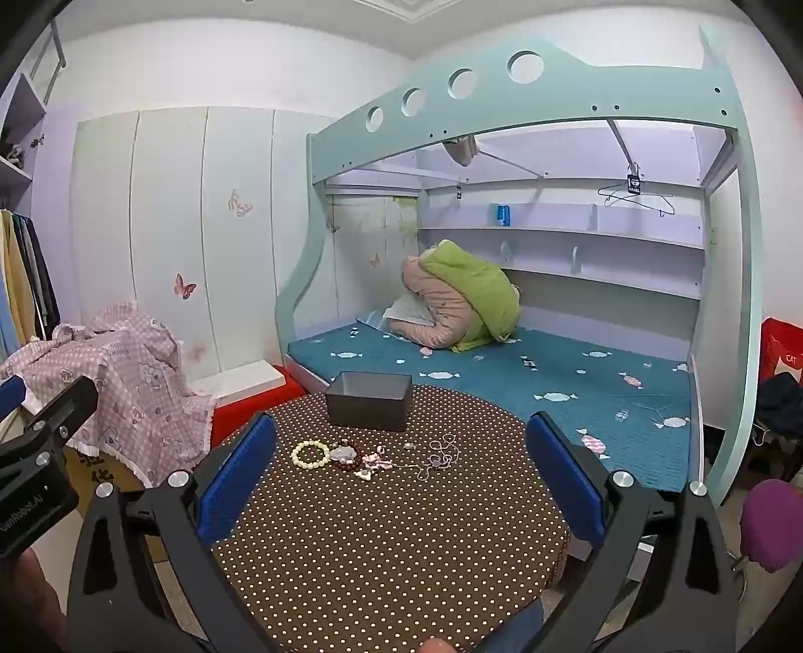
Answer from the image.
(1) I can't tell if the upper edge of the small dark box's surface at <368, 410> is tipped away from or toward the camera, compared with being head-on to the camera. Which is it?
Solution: toward the camera
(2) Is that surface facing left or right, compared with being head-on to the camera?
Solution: left
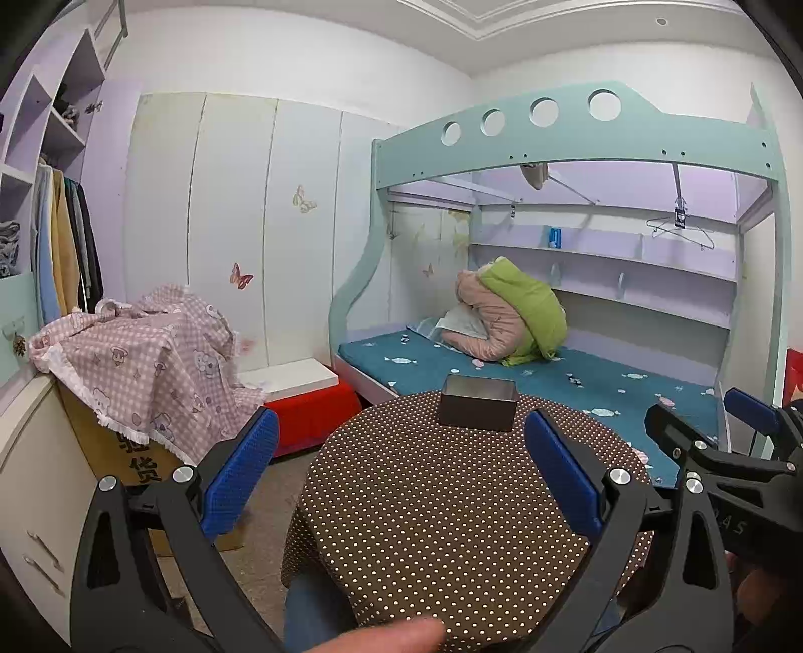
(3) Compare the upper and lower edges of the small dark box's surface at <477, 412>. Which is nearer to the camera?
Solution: the upper edge
